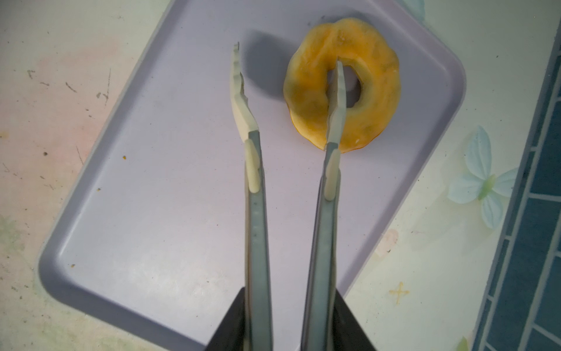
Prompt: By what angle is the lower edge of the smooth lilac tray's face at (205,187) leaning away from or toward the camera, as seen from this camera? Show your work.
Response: Normal (right, down, forward): x=0.10, y=0.09, z=-0.99
Result: 9 degrees away from the camera.

